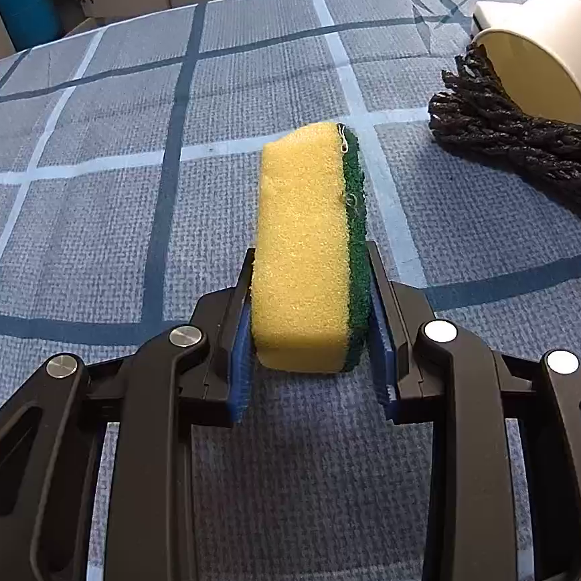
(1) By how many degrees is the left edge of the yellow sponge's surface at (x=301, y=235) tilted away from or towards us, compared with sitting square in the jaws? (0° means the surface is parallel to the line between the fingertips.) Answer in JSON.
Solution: {"direction": "away", "degrees": 8}
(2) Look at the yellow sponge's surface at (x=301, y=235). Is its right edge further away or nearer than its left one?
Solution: Nearer.
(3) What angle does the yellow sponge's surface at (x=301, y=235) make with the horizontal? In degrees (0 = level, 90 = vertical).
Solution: 6°.
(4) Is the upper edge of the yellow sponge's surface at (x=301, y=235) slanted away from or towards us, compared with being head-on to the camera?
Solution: Away.
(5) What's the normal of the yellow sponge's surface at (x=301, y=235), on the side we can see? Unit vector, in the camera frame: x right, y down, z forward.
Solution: x=-0.15, y=-0.37, z=-0.92
